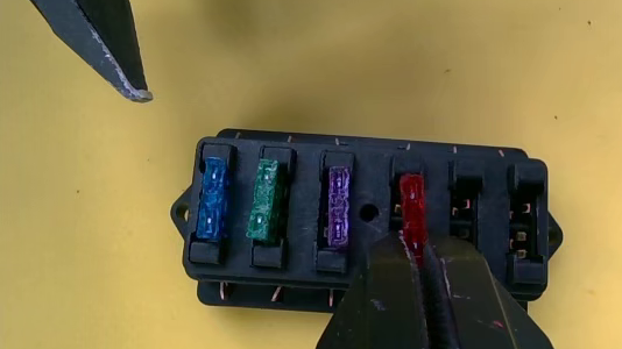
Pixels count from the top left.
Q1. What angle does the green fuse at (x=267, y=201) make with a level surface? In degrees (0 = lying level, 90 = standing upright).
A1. 1°

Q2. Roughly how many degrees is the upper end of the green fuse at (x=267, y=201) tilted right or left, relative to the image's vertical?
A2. 7° right

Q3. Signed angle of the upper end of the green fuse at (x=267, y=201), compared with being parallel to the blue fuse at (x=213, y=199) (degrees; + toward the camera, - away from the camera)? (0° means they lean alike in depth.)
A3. 1

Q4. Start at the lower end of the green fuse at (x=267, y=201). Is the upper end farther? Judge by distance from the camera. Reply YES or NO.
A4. YES

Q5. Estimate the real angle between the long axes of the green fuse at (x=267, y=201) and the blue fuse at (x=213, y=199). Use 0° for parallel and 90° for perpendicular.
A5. 3°

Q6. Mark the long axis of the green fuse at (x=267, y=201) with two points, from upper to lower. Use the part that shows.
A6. (x=272, y=159) and (x=262, y=242)

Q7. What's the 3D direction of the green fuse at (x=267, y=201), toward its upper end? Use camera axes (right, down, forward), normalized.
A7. [0.10, -0.96, 0.24]

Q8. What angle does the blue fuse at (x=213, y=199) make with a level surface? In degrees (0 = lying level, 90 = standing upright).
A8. 1°

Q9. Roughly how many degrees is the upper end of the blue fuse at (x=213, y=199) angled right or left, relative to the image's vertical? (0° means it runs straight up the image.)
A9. 5° right

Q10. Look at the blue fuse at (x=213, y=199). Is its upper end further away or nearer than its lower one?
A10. further away

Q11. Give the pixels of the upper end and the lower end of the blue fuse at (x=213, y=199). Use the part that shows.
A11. (x=216, y=158) and (x=209, y=240)

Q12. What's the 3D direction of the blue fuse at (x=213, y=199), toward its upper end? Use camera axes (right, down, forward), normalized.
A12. [0.05, -0.96, 0.26]

